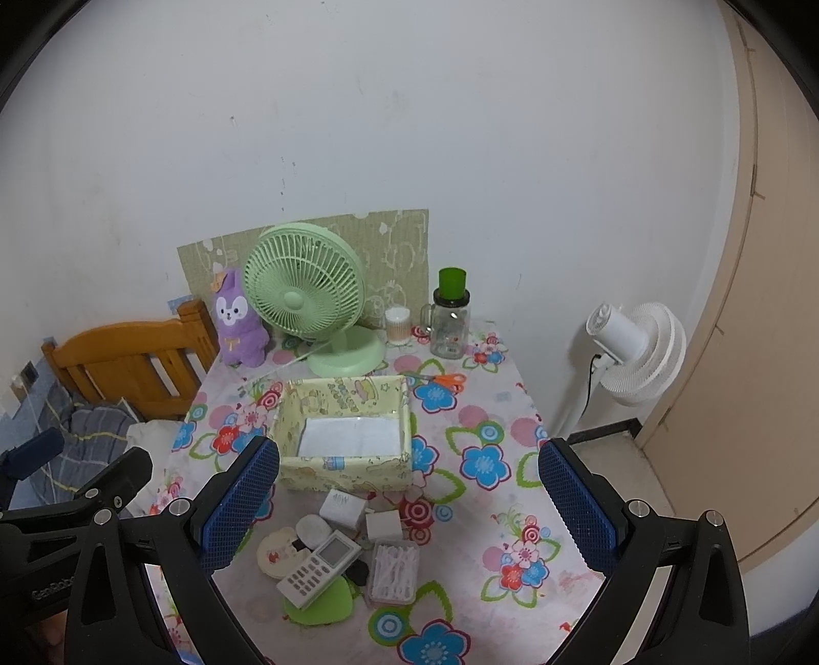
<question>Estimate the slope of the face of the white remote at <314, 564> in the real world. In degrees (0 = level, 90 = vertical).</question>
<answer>8°.</answer>
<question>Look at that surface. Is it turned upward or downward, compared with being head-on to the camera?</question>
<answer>Up.</answer>
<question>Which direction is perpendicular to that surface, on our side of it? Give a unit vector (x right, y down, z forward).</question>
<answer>[-0.07, -0.89, -0.46]</answer>
